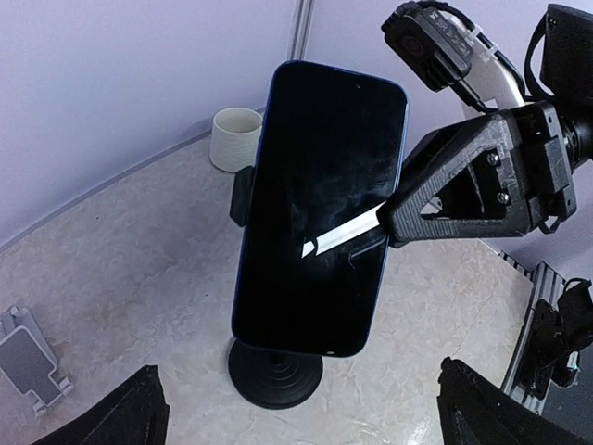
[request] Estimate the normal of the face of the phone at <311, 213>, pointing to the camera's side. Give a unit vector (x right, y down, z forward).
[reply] x=0.06, y=0.04, z=-1.00
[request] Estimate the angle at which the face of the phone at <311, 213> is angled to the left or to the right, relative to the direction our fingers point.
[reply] 4° right
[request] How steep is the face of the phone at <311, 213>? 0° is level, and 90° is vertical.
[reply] 44°
